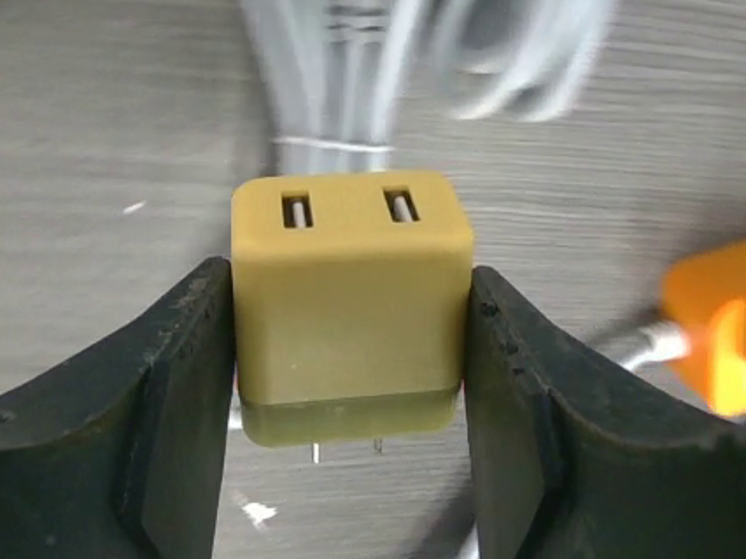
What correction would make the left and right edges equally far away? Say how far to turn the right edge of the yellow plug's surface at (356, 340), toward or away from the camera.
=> turn it toward the camera by 6°
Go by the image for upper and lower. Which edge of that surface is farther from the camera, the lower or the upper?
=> lower
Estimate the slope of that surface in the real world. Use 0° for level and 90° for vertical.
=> 8°
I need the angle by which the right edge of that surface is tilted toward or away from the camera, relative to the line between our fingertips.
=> away by 5°
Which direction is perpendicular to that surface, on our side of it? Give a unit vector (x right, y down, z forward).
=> x=0.11, y=0.50, z=-0.86
